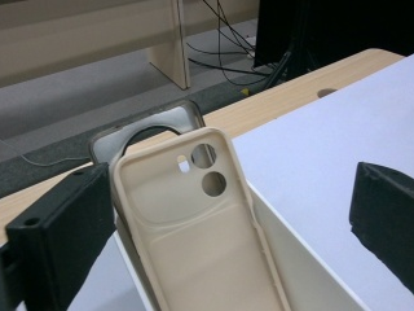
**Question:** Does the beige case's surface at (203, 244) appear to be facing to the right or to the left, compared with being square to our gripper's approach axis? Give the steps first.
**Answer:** Normal (right, down, forward): [0.23, -0.14, -0.96]
Fingers: [0.01, -0.30, 0.95]
Result: to the right

